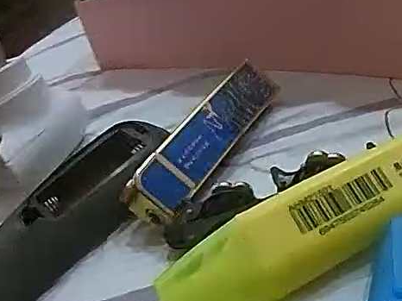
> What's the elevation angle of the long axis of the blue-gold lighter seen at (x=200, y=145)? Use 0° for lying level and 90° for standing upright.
1 degree.
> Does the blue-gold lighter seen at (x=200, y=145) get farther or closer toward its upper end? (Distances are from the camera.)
Farther.
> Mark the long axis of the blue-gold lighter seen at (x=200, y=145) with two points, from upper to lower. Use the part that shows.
(x=263, y=74) and (x=140, y=219)
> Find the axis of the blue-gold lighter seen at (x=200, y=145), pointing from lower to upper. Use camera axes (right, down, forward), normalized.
x=0.51, y=-0.60, z=0.61
